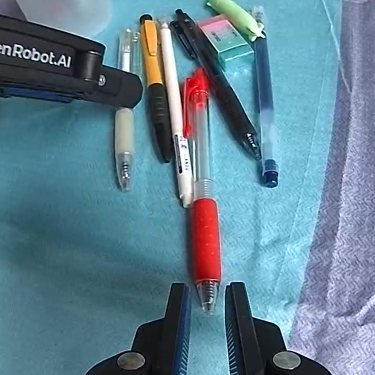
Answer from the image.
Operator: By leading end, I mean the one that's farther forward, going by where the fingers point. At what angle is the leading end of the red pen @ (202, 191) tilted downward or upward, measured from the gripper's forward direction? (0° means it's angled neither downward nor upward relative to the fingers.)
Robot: upward by 46 deg
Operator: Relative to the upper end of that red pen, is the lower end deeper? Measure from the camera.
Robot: no
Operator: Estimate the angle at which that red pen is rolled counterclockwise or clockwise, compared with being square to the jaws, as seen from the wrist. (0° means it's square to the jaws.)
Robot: counterclockwise by 5 deg
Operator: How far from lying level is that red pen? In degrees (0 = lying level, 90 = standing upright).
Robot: 2 deg
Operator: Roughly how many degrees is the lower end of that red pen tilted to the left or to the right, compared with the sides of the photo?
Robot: to the right by 3 deg
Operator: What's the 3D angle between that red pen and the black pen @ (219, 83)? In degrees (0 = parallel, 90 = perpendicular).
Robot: 16 deg
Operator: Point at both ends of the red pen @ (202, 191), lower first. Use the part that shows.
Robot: (210, 313) and (195, 68)
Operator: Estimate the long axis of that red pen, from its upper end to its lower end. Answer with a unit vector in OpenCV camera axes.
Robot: (0.03, 0.85, -0.52)
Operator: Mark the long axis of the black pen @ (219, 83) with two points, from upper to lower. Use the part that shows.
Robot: (177, 9) and (259, 159)
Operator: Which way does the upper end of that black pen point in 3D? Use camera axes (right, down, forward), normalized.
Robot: (-0.30, -0.82, 0.49)
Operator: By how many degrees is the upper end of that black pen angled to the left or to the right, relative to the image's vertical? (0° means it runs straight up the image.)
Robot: to the left by 29 deg
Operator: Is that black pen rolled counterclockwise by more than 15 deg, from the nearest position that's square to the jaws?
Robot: yes
